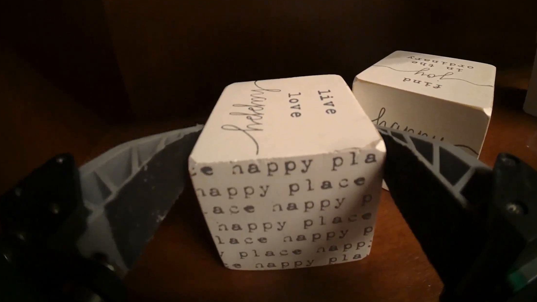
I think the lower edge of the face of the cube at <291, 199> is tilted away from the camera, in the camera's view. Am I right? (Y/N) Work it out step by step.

Normal (right, down, forward): [0.00, 0.62, -0.78]
Result: Y

